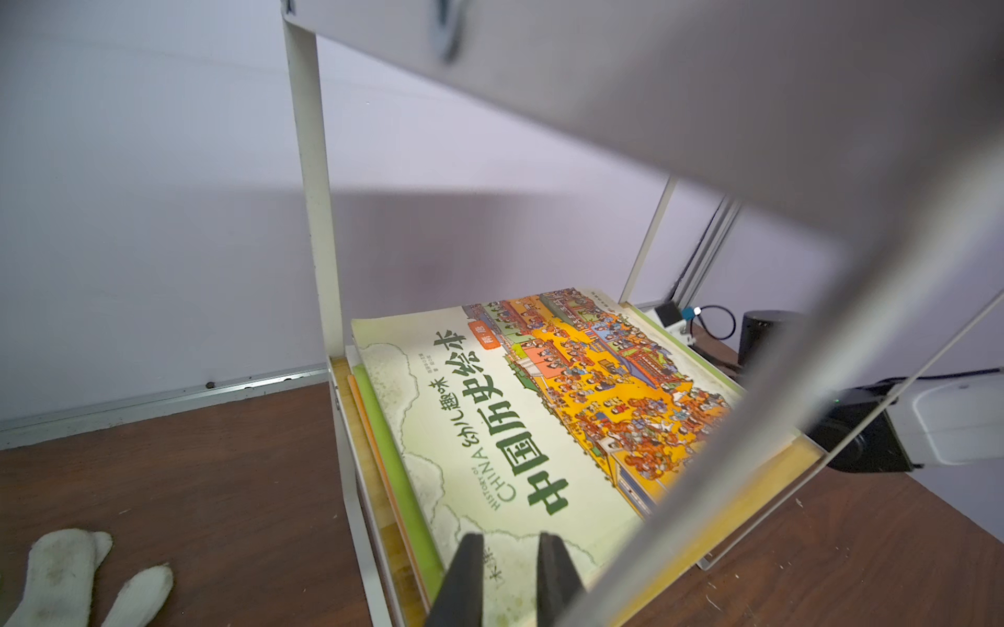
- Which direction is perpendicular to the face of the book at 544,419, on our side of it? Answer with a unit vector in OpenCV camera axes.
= (0.17, -0.81, -0.56)
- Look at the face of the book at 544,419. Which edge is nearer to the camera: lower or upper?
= the lower edge
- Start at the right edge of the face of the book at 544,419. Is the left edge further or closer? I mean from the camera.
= closer
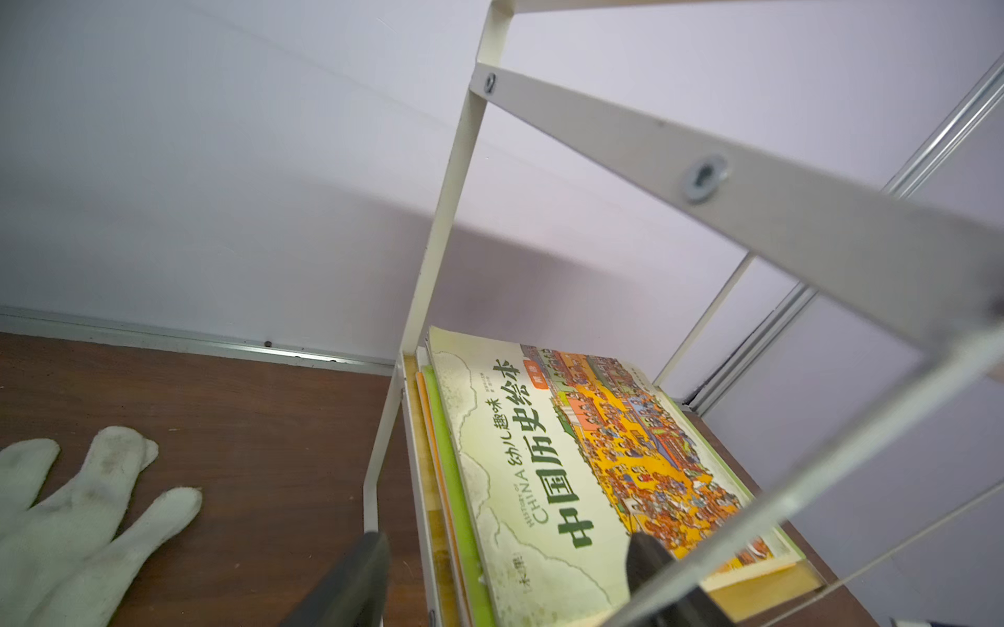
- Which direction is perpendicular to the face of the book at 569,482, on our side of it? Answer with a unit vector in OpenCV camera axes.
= (0.36, -0.80, -0.48)
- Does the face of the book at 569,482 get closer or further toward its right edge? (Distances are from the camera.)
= further
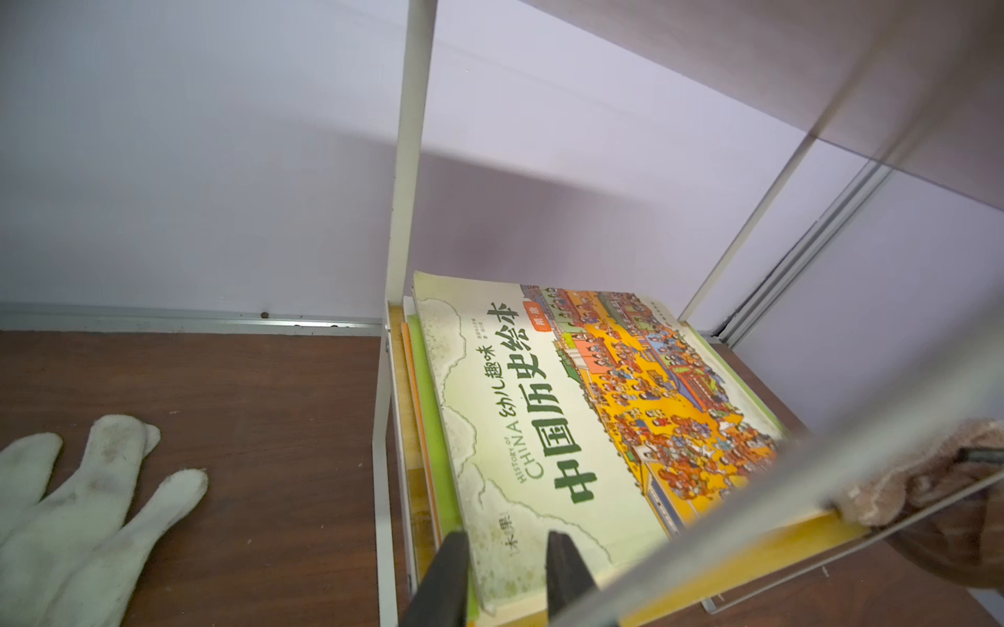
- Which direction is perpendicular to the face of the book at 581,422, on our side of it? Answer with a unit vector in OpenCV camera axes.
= (0.27, -0.76, -0.59)
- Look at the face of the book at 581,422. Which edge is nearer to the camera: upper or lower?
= the lower edge
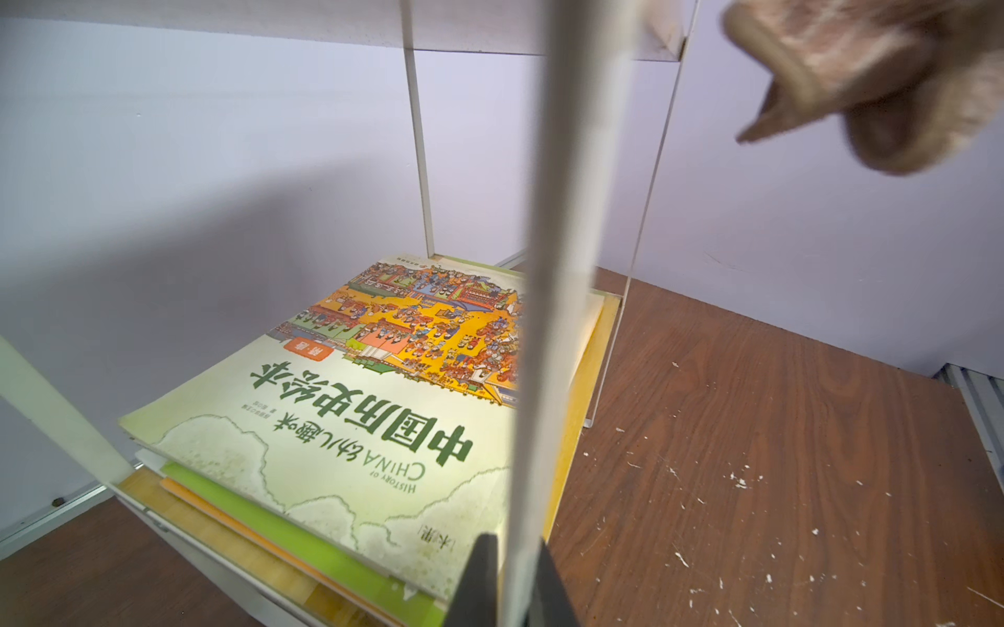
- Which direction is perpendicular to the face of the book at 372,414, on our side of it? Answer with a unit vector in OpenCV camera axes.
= (0.02, -0.81, -0.59)
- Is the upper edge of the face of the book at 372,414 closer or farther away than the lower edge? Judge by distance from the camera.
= farther away
